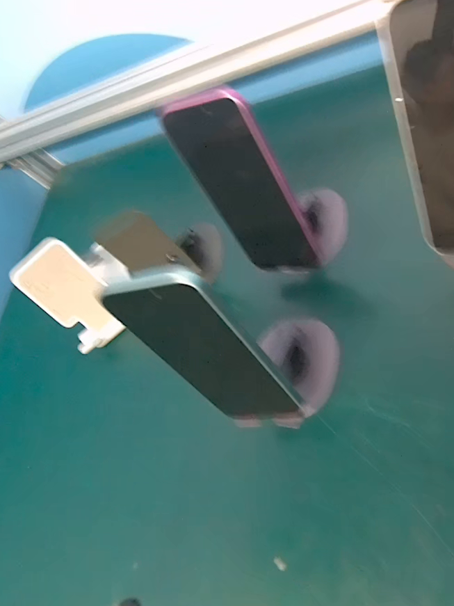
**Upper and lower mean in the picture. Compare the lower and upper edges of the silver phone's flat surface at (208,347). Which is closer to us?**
Upper

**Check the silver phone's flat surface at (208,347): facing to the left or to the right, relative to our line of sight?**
Left

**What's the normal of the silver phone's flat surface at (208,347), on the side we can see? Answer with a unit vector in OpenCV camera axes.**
(-0.25, 0.79, -0.56)

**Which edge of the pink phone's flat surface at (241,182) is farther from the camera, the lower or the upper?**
Lower

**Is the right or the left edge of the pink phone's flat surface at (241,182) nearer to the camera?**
Right

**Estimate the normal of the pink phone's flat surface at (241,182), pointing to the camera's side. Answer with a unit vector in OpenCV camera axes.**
(-0.38, 0.78, -0.49)

